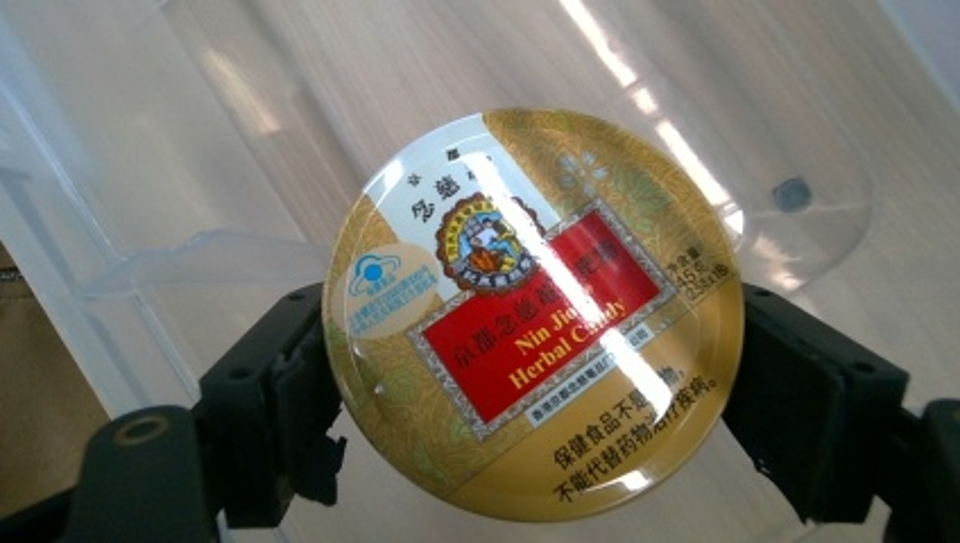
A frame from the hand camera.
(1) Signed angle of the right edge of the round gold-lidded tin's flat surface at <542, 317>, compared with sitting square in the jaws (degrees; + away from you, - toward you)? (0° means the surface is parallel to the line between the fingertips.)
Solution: -1
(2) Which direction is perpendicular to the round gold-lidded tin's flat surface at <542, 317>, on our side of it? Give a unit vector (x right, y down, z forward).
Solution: [0.00, -0.20, -0.98]
